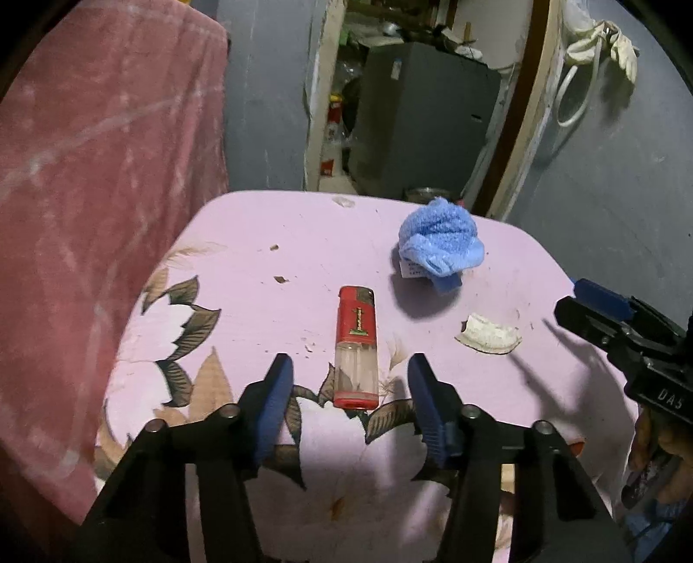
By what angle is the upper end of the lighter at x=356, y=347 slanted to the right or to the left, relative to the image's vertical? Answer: to the left by 2°
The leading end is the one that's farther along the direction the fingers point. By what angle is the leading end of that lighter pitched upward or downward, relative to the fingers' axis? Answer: upward by 31°
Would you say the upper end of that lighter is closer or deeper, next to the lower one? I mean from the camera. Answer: deeper
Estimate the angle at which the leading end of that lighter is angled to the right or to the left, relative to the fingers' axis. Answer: 0°
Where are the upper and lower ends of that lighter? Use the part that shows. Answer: x=354, y=285 and x=358, y=409
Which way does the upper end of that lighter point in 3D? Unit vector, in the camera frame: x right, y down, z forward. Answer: x=0.00, y=-0.70, z=0.72
